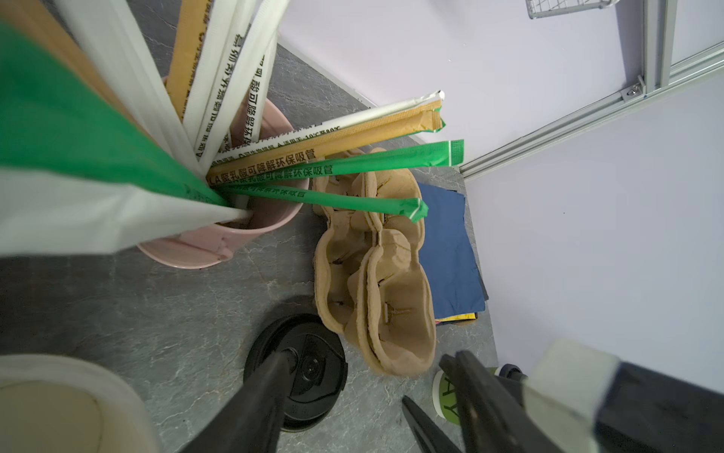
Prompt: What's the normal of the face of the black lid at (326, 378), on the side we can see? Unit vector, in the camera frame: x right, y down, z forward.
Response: [0.56, -0.39, -0.73]

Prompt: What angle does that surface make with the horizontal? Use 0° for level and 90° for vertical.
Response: 10 degrees

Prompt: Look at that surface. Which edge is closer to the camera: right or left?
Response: Left

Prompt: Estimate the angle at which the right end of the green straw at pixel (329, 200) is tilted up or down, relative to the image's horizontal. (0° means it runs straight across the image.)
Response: 8 degrees down

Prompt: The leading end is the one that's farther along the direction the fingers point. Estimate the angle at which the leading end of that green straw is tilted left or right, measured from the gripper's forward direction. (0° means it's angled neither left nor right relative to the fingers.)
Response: 63 degrees left

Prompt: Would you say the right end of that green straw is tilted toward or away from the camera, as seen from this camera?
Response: Toward

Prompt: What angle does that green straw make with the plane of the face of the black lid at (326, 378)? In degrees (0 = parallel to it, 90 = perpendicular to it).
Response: 50 degrees

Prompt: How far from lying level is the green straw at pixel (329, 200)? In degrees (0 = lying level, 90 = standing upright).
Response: 60 degrees

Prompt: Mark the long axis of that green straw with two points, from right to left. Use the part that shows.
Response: (427, 213) and (219, 184)

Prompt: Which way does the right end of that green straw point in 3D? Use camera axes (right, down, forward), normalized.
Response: [0.88, 0.15, -0.44]

